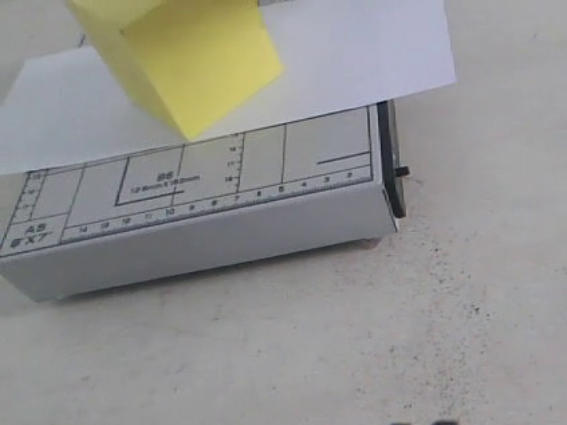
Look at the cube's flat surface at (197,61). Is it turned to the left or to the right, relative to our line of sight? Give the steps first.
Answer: Normal (right, down, forward): (0.56, 0.44, -0.70)
Result: Right
